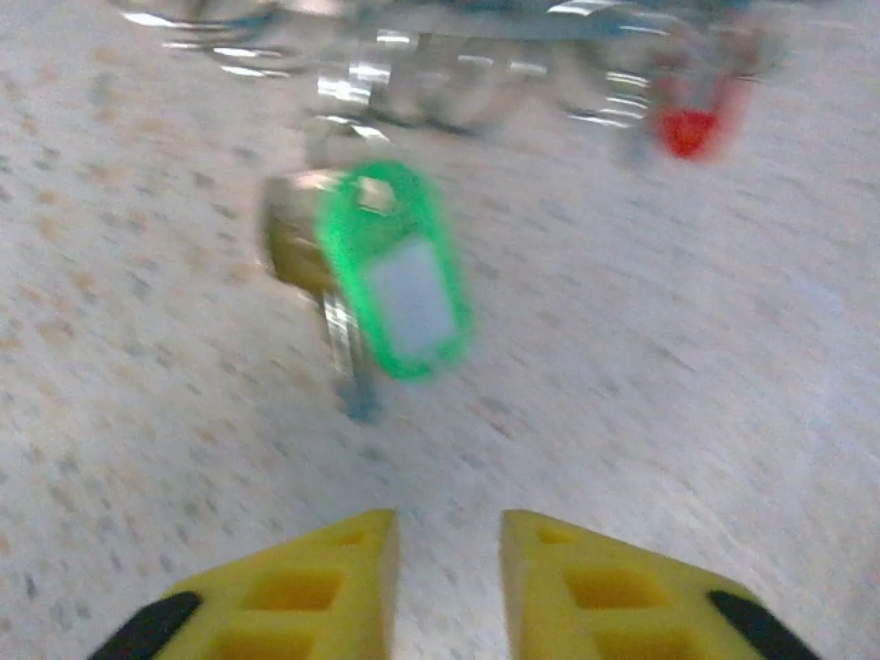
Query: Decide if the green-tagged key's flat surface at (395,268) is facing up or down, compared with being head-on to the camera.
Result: down
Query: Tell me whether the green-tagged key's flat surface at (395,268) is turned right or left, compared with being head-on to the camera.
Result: right
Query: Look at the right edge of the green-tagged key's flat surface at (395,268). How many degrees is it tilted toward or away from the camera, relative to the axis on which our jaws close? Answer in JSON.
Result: {"direction": "away", "degrees": 26}
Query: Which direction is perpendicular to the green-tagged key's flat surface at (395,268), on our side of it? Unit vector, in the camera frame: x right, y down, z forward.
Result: x=0.43, y=0.35, z=-0.83
